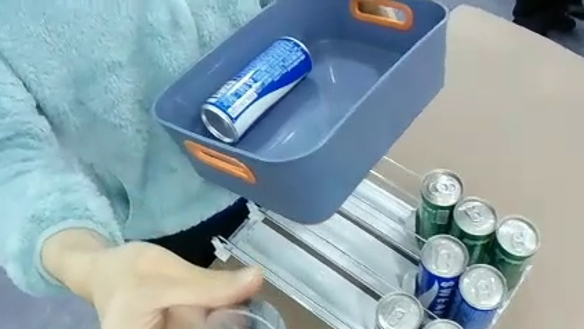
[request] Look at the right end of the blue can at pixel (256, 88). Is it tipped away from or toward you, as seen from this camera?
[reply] Away
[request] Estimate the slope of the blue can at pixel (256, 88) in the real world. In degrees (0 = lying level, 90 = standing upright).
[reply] 1 degree
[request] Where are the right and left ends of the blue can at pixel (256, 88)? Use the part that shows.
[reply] (304, 46) and (210, 131)
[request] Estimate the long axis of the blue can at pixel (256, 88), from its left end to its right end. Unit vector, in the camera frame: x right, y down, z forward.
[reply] [0.62, -0.67, 0.41]
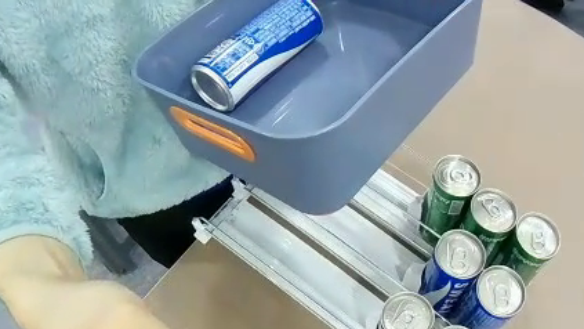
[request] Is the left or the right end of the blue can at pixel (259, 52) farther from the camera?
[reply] Right
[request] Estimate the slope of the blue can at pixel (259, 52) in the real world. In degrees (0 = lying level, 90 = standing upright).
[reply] 4 degrees
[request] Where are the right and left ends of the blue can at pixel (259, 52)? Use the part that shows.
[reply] (320, 12) and (200, 96)
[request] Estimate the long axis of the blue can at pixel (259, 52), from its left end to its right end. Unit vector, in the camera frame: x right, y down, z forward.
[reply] [0.69, -0.60, 0.41]
